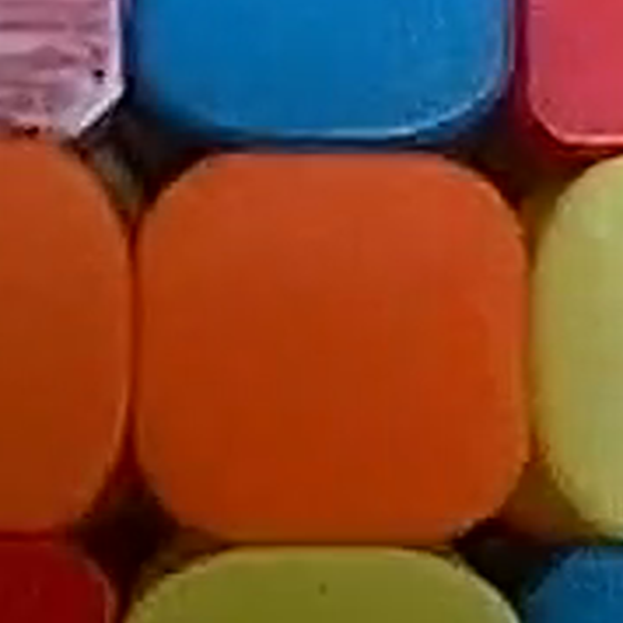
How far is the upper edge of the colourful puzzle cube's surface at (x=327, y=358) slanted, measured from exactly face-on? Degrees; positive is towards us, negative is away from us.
-4
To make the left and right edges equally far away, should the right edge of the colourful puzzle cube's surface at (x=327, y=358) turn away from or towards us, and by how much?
turn it 4° towards us
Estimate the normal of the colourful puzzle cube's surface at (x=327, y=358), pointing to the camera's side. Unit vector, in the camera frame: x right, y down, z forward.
[0.06, -0.09, -0.99]
